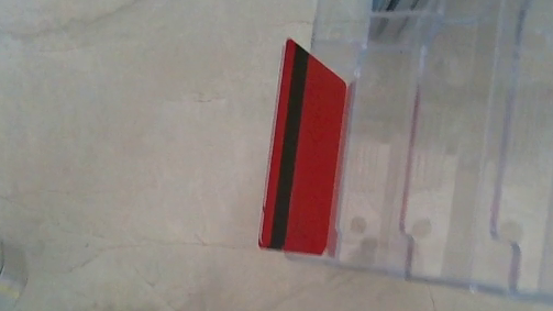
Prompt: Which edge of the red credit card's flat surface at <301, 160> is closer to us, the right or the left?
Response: left

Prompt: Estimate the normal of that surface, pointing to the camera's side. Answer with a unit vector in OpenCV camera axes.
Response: (0.80, -0.02, -0.60)

